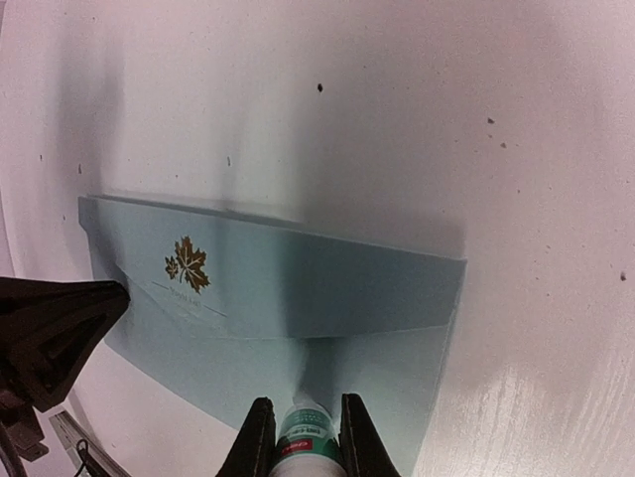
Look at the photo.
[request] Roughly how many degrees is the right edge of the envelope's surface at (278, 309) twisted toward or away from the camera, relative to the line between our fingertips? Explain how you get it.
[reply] Normal (right, down, forward): [-0.48, 0.21, -0.85]
Line between the fingertips: [1.00, -0.02, 0.02]
Result: 30 degrees toward the camera
